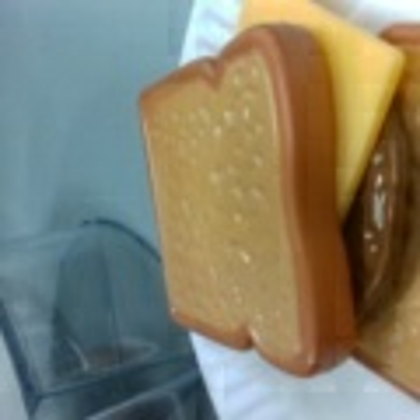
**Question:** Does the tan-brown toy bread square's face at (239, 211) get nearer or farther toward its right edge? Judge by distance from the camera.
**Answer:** Nearer

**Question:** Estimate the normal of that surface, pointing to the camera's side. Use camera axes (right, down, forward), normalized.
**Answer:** (-0.86, 0.13, -0.50)

